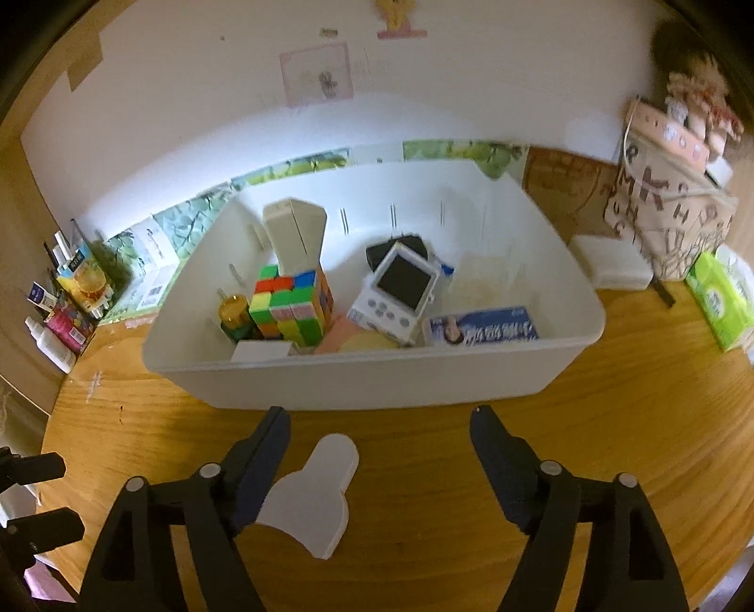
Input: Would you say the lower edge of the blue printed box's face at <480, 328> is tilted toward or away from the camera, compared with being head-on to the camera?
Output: toward
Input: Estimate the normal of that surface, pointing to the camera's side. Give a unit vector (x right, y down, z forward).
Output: [-0.14, -0.69, -0.71]
